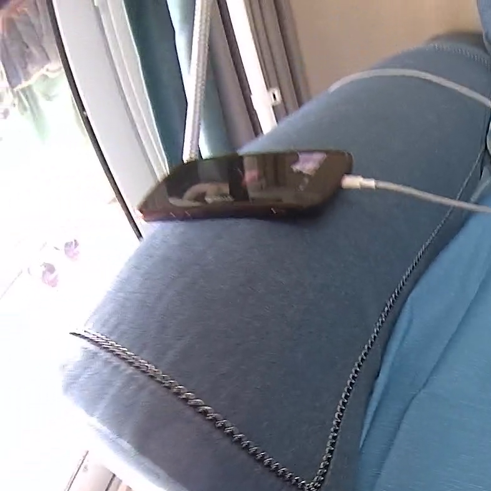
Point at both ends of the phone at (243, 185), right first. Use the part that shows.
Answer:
(351, 181) and (137, 199)
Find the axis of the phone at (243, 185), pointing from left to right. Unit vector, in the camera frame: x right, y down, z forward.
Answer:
[0.90, 0.00, -0.44]
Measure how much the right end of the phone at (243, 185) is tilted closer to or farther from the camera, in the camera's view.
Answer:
closer by 28 degrees
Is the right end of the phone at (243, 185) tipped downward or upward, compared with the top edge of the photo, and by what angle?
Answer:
up by 5 degrees
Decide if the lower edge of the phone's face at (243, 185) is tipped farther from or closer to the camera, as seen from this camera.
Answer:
closer
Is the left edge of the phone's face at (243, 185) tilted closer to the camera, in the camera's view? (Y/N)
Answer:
N
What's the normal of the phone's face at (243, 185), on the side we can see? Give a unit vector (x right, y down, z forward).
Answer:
[-0.28, -0.77, -0.58]
